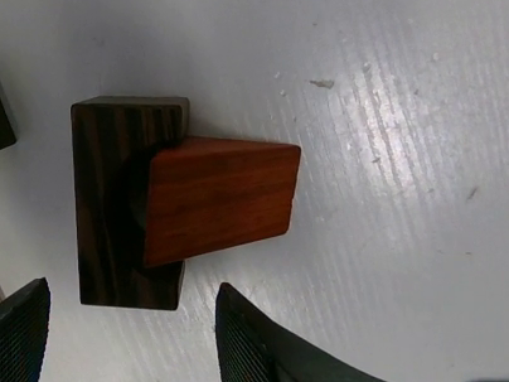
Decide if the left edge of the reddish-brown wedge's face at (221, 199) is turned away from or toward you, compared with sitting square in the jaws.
Toward me
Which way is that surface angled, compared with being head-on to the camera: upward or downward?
Downward
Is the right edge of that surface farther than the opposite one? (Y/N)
Y
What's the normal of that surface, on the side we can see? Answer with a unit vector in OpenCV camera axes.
x=0.73, y=0.20, z=-0.66
